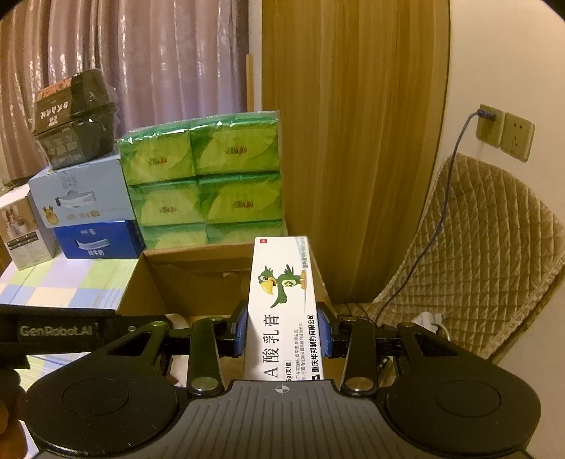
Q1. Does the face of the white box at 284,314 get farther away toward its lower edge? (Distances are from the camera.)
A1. no

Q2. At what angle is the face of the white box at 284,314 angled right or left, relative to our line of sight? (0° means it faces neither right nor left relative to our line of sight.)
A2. left by 1 degree

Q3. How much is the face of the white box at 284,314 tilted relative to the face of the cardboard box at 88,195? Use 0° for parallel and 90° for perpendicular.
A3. 86 degrees

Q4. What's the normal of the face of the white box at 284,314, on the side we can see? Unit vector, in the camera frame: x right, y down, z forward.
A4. x=-0.02, y=-0.79, z=-0.61

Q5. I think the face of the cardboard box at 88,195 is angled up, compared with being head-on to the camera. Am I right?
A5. no

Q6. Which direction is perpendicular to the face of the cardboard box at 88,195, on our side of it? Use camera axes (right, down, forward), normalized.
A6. x=0.07, y=0.54, z=-0.84

